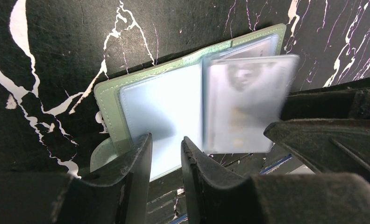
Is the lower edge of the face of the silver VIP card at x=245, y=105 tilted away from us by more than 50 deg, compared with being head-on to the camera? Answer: no
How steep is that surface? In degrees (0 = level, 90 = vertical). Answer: 37 deg
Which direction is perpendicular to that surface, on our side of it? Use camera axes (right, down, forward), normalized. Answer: [-0.05, 0.57, -0.82]
